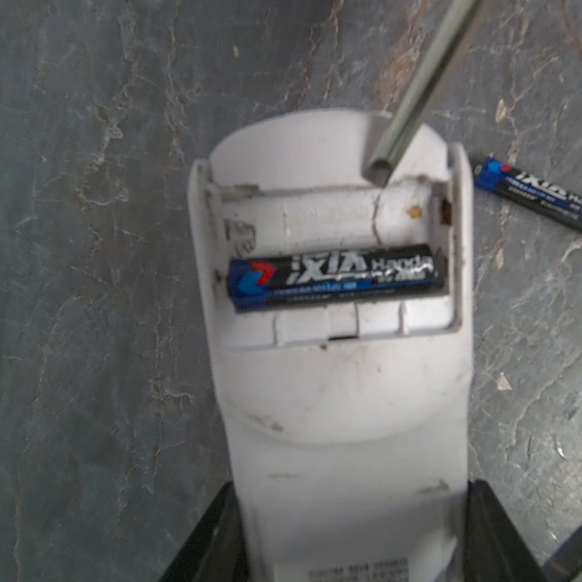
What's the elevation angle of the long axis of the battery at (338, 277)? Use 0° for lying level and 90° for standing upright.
18 degrees
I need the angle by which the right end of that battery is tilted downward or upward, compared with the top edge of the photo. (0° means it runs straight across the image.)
4 degrees up
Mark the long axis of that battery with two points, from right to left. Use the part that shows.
(446, 269) and (227, 286)
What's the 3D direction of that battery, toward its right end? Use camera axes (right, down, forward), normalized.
[0.99, -0.08, -0.08]
